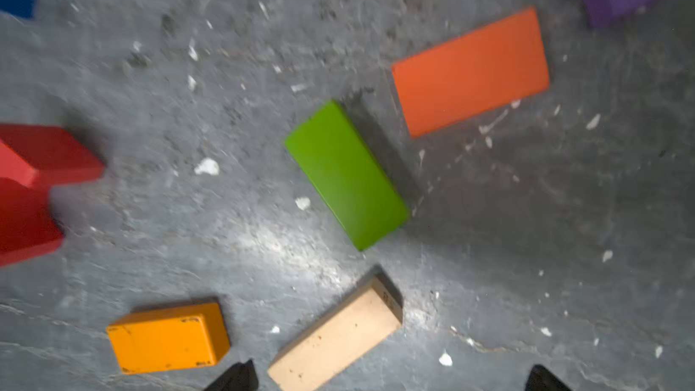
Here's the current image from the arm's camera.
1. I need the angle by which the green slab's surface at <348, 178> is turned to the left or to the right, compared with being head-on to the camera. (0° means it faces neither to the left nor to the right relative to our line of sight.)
12 deg to the left
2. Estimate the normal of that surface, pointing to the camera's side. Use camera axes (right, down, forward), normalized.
[-0.21, 0.14, -0.97]
